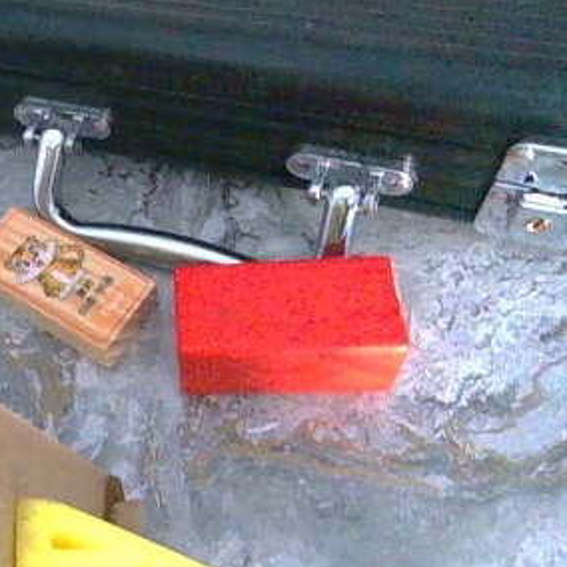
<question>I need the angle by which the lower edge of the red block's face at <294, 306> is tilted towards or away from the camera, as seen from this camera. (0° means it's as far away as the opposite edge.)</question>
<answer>Towards the camera by 28°.</answer>
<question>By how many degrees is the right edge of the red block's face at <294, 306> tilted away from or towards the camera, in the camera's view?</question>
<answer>Away from the camera by 6°.</answer>
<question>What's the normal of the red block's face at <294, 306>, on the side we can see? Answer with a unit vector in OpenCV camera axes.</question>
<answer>[0.08, -0.49, -0.87]</answer>
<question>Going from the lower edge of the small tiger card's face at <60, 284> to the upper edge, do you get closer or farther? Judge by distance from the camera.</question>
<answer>Farther.</answer>
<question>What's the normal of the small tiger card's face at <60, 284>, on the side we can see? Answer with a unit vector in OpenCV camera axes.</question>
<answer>[0.07, -0.50, -0.86]</answer>
